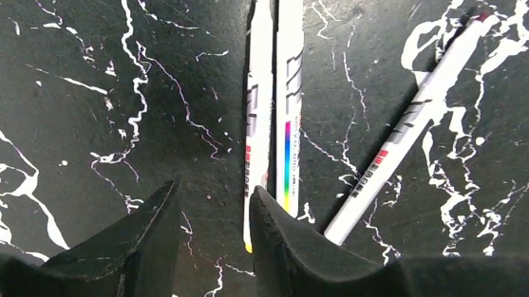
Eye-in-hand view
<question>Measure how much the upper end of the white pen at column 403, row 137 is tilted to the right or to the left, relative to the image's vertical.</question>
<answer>To the right by 34 degrees.</answer>
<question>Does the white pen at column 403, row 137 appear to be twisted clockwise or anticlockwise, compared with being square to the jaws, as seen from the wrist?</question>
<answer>Clockwise.</answer>
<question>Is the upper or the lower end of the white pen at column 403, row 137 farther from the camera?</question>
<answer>The lower end.</answer>
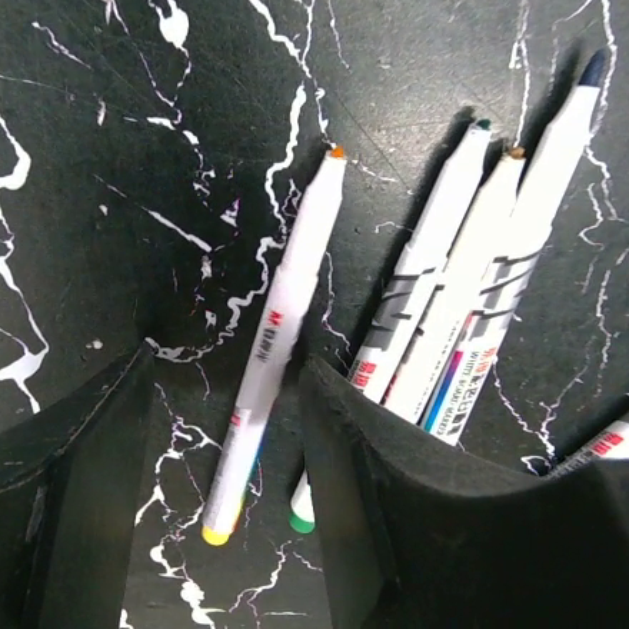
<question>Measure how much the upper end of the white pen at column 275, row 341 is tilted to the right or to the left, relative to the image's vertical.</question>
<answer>To the right by 18 degrees.</answer>
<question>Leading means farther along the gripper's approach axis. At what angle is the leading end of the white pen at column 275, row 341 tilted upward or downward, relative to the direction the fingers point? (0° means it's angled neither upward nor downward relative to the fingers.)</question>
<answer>Upward by 69 degrees.</answer>
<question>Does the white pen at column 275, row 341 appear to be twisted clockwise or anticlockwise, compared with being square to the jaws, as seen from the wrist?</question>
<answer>Clockwise.</answer>
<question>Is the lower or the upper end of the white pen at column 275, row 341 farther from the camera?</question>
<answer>The lower end.</answer>
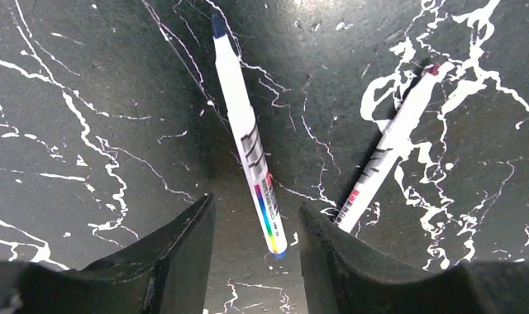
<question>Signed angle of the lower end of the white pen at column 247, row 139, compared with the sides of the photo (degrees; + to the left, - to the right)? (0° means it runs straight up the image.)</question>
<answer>-15</answer>
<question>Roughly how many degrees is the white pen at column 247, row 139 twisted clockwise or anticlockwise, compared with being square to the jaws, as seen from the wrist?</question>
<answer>Anticlockwise by 11 degrees.</answer>
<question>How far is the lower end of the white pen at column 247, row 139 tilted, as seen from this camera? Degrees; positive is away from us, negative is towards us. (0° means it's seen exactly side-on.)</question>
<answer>41</answer>
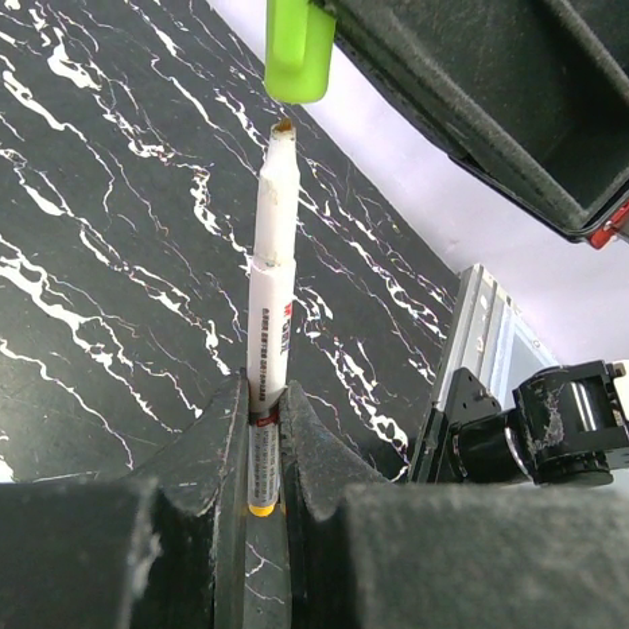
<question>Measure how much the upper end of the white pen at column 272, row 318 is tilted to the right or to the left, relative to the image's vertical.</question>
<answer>To the right by 4 degrees.</answer>
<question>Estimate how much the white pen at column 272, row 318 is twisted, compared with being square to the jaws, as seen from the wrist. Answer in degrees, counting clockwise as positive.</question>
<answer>3</answer>
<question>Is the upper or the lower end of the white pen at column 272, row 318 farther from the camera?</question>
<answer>The lower end.</answer>
